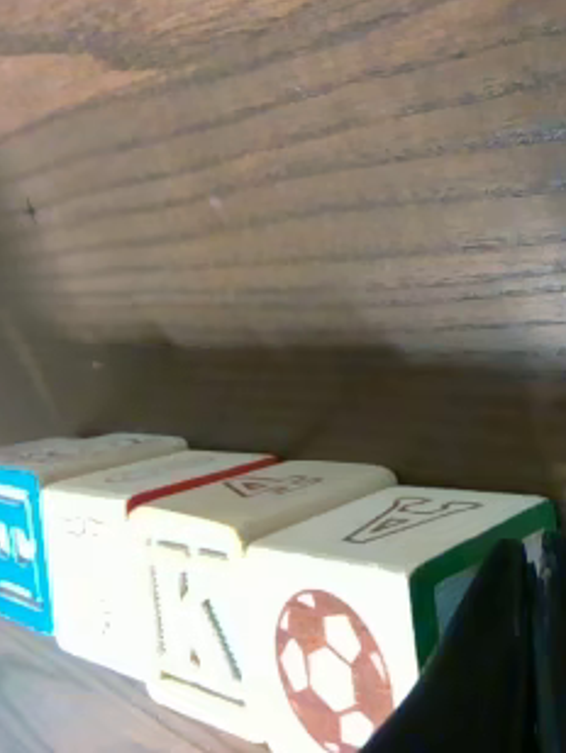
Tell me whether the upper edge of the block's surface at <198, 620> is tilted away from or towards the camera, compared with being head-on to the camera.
Towards.

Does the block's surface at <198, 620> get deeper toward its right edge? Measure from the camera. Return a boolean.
False

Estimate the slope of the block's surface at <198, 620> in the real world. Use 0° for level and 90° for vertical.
13 degrees.

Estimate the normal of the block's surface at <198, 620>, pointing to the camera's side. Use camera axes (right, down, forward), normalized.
[-0.76, 0.20, -0.62]

